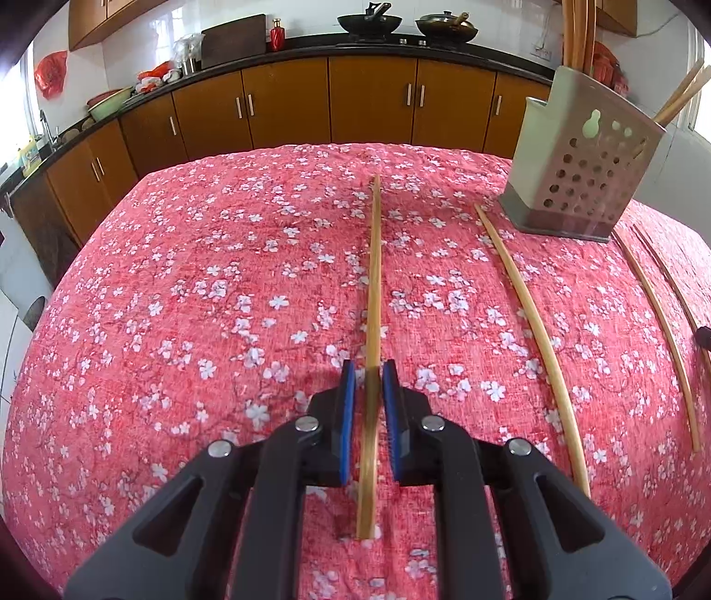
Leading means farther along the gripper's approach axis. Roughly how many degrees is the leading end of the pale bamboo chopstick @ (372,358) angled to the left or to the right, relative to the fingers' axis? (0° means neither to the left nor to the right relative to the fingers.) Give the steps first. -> Ends: upper (377,174); lower (366,539)
Axis, lower to upper (right, down, forward): x=0.06, y=-0.77, z=0.63
Fingers: x=0.03, y=-0.26, z=0.97
Result: 3° to the right
